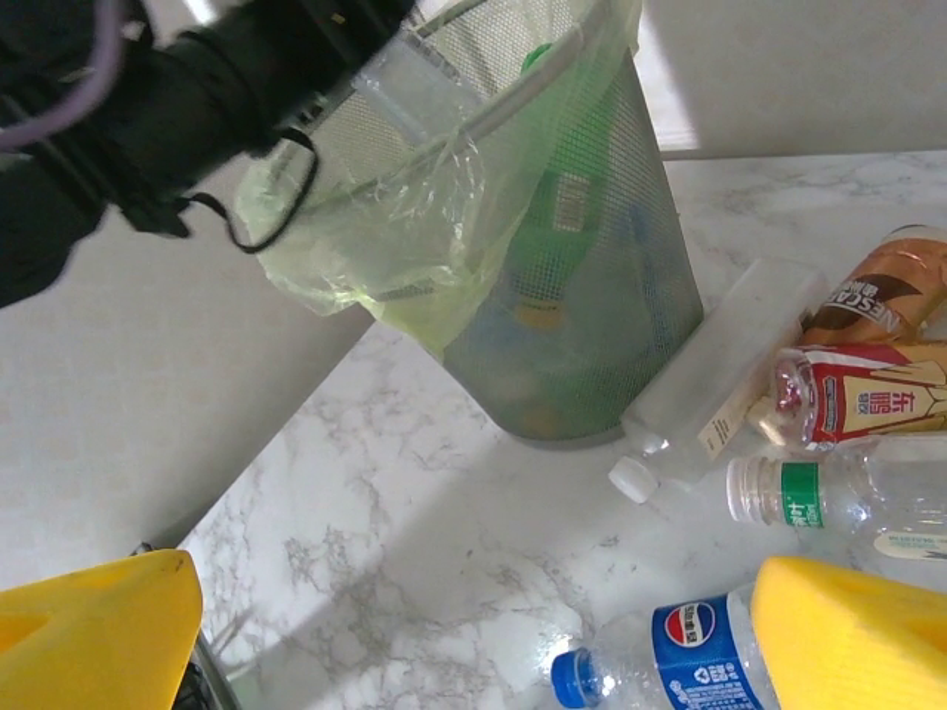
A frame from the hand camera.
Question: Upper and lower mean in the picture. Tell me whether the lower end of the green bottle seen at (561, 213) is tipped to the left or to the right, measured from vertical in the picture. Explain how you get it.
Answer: Ends: lower (524, 325); upper (602, 90)
Result: To the left.

